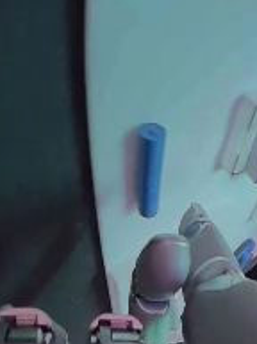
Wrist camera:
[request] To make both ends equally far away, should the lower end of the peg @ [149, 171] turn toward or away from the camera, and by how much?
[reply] Turn it toward the camera by 37 degrees.
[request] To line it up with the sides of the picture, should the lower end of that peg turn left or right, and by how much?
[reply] Turn it right by 4 degrees.
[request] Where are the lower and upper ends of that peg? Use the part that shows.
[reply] [147, 218] and [153, 123]
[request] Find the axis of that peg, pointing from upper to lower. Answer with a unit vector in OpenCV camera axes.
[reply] [0.01, 0.81, 0.59]
